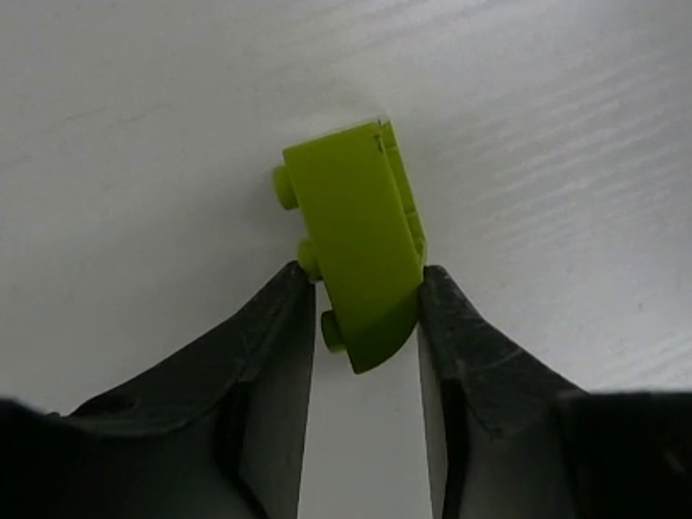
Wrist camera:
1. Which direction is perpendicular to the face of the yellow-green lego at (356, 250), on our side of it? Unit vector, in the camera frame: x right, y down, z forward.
[-0.12, 0.25, -0.96]
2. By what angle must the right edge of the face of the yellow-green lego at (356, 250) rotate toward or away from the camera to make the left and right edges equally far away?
turn it 6 degrees away from the camera
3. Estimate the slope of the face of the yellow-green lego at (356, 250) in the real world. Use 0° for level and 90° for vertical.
2 degrees
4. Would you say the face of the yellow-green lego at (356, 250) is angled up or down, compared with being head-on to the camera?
down
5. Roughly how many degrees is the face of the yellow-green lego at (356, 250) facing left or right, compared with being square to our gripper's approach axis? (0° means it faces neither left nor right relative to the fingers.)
4 degrees left
